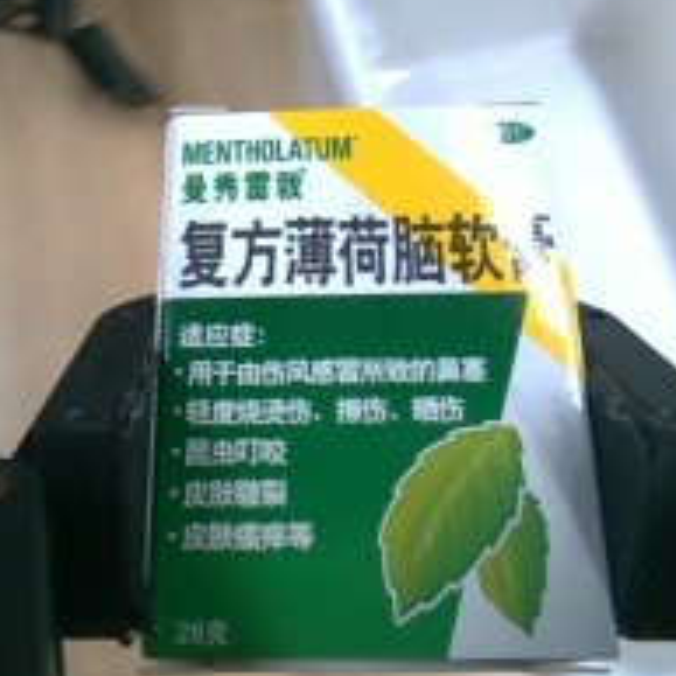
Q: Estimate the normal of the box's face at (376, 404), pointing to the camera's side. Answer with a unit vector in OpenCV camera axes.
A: (0.02, -0.24, -0.97)
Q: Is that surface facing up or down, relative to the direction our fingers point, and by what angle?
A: up by 33 degrees
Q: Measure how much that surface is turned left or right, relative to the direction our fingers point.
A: left by 4 degrees
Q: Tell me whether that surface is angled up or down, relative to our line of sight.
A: up
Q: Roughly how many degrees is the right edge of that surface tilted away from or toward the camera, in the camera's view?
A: away by 4 degrees
